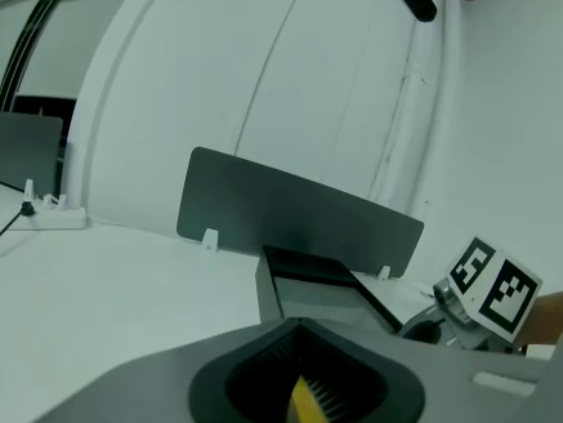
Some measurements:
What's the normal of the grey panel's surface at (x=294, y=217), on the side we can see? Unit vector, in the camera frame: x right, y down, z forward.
(0.17, 0.23, -0.96)
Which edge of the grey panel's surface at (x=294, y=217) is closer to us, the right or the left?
left
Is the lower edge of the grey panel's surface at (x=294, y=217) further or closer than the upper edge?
further
